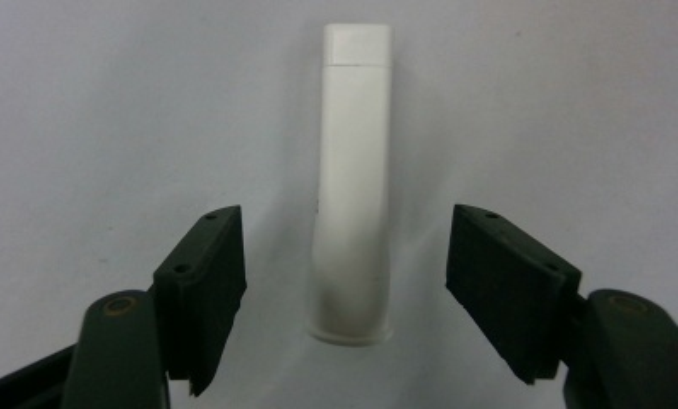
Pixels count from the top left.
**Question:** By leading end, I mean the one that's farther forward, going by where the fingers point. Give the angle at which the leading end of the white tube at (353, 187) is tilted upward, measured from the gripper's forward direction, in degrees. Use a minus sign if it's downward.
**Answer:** 73

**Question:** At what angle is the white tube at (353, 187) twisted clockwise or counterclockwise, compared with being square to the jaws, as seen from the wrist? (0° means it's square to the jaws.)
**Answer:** 2 degrees CW.

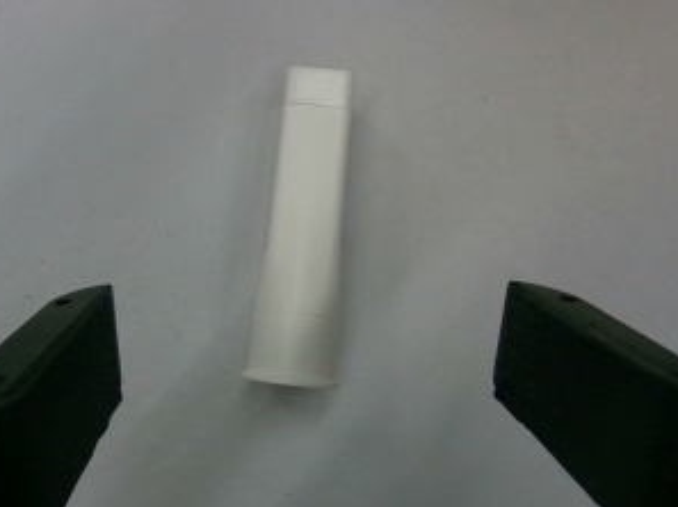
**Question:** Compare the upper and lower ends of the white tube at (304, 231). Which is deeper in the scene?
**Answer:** Upper.

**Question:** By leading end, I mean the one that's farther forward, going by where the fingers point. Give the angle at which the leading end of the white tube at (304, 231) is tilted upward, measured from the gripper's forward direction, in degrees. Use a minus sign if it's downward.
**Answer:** 63

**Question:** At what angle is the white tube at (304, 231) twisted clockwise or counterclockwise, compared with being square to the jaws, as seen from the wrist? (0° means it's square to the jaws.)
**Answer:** 7 degrees CW.

